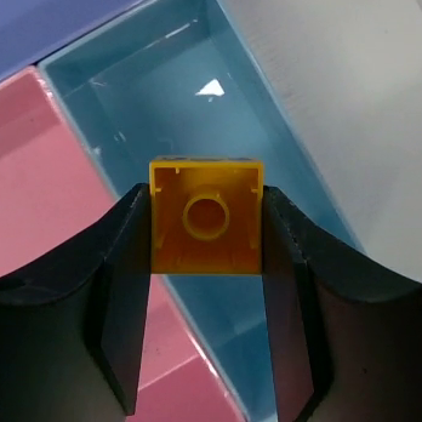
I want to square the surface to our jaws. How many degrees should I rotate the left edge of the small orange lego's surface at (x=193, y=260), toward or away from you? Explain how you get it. Normal (right, down, forward): [-0.05, 0.16, -0.99]
Line between the fingertips: [1.00, 0.00, -0.01]
Result: Turn it toward me by 2 degrees.
